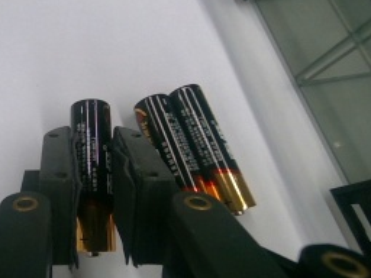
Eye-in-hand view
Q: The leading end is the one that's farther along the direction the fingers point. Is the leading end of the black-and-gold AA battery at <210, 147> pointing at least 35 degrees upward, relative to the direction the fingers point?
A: Yep
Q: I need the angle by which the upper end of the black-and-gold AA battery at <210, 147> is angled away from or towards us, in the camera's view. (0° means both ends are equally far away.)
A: Away by 12 degrees
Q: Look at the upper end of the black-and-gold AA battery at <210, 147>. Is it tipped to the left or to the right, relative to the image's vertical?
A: Left
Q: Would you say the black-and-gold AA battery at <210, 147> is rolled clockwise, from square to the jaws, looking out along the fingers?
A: Nope
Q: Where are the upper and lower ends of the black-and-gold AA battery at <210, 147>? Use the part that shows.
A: <182, 86> and <241, 213>
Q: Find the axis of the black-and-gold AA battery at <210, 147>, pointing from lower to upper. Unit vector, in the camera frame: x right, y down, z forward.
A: x=-0.37, y=-0.89, z=0.26
